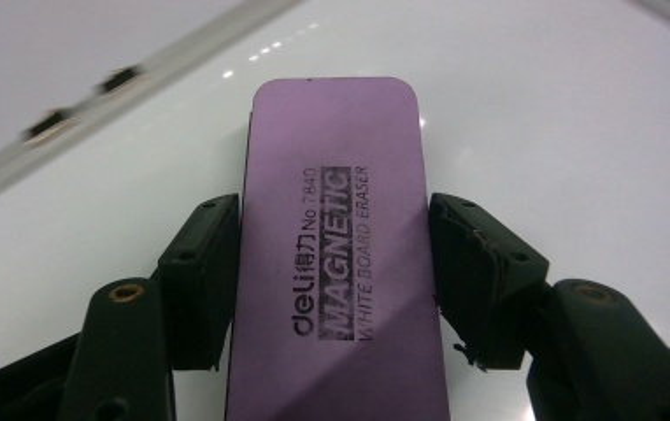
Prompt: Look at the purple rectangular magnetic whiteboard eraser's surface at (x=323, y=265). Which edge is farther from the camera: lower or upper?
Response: upper

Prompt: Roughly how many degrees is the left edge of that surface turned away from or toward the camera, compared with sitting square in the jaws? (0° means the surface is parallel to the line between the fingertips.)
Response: away by 3°

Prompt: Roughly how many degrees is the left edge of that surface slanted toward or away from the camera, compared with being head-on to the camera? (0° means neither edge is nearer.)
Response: toward by 1°

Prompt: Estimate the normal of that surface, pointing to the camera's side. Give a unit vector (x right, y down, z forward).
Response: (0.04, -0.39, -0.92)

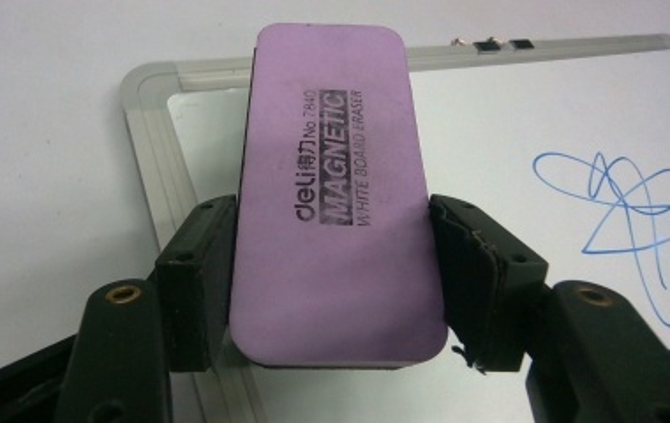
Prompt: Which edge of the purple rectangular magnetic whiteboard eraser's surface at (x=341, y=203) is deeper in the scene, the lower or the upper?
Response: upper

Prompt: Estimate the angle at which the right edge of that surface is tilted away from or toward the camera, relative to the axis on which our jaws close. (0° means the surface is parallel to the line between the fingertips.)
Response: away by 3°

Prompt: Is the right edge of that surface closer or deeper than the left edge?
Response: deeper

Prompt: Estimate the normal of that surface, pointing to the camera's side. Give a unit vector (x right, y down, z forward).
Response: (0.15, -0.42, -0.89)

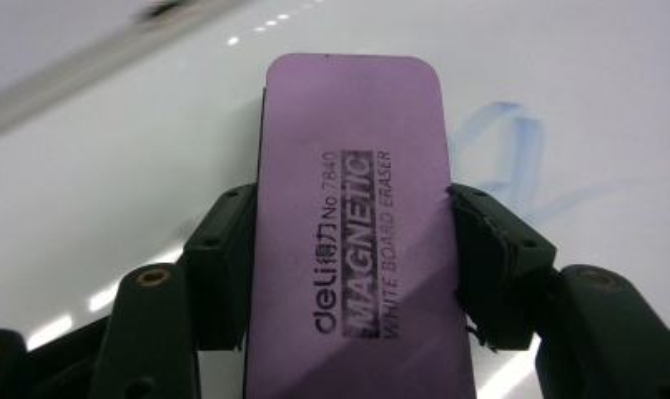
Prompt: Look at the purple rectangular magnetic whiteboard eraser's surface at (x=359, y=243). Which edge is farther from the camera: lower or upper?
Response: upper

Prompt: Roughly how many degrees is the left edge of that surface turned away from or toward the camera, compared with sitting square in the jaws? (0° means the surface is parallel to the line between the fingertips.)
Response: toward by 3°

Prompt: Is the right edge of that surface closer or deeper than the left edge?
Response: deeper

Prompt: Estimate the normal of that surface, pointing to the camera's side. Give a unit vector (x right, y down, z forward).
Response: (0.10, -0.32, -0.94)

